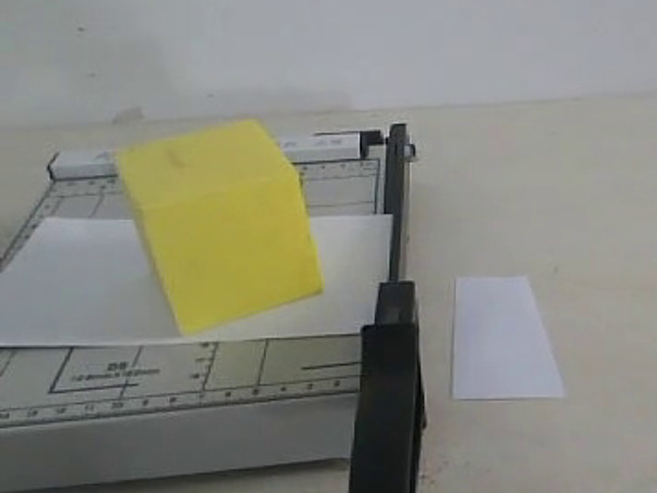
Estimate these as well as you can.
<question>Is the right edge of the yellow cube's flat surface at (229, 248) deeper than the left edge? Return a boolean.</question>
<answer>true</answer>
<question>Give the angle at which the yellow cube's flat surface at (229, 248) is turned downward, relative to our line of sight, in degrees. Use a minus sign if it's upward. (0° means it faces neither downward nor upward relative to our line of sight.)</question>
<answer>24</answer>
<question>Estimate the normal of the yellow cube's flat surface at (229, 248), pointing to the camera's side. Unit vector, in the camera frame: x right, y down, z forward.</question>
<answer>x=0.31, y=0.39, z=-0.87</answer>
